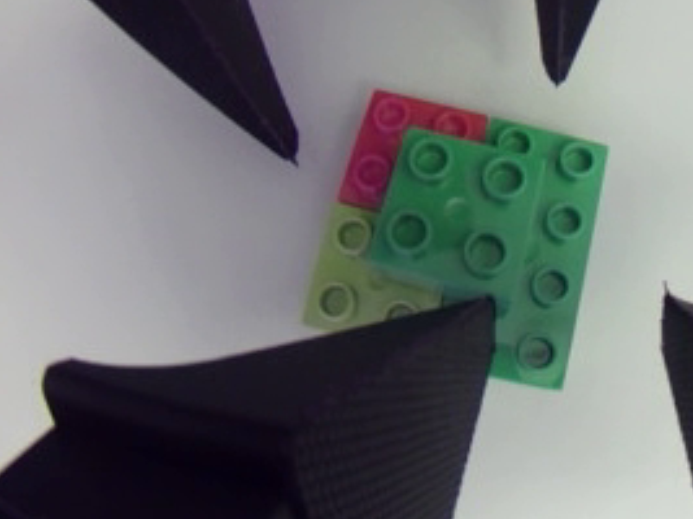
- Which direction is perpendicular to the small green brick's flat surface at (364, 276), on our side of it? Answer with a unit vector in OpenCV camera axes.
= (-0.22, -0.22, -0.95)
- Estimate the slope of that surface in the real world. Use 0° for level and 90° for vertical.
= 2 degrees
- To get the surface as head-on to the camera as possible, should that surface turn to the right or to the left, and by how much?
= turn it 11 degrees to the right
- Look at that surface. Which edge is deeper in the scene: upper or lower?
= the upper edge
